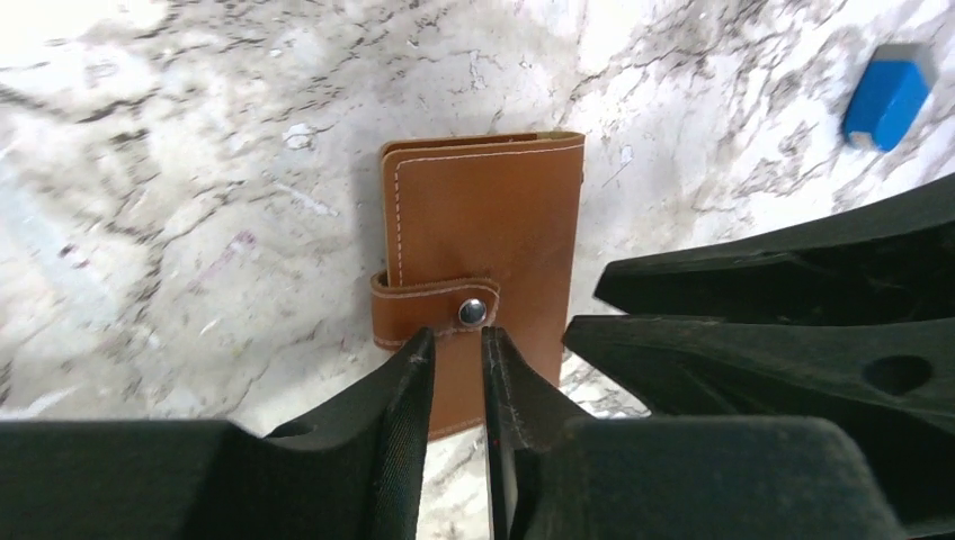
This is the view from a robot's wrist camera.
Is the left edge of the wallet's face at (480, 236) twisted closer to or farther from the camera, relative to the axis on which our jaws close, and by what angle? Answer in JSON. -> {"direction": "closer", "degrees": 31}
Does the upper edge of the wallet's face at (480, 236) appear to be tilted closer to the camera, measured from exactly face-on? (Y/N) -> Y
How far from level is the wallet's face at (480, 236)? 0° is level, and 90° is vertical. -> 1 degree
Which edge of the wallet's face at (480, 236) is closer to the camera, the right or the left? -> The left edge
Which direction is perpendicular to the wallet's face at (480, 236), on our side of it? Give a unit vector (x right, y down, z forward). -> x=0.51, y=0.32, z=-0.80
